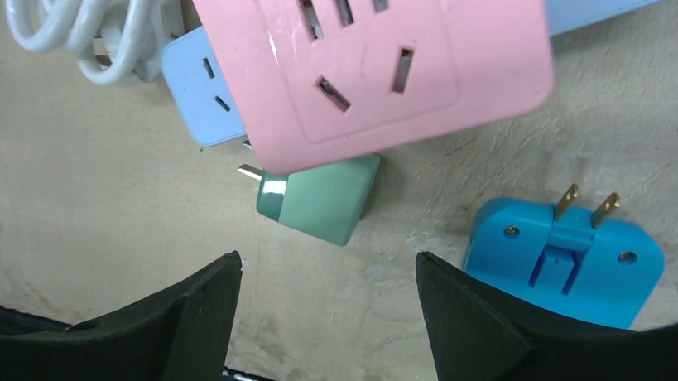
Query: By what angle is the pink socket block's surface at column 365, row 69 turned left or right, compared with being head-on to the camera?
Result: left by 16°
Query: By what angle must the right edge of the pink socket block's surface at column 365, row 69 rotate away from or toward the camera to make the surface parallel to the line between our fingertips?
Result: turn it away from the camera by 21°
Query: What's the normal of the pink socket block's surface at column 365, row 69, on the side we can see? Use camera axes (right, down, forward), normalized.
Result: [-0.34, 0.36, -0.87]
